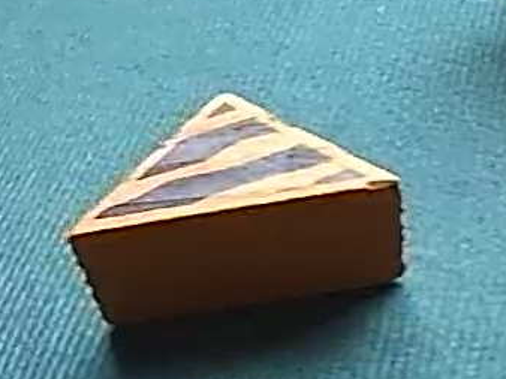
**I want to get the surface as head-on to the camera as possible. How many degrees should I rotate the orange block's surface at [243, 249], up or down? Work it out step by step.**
Normal (right, down, forward): (0.08, 0.73, -0.68)
Result: Turn it up by 50°

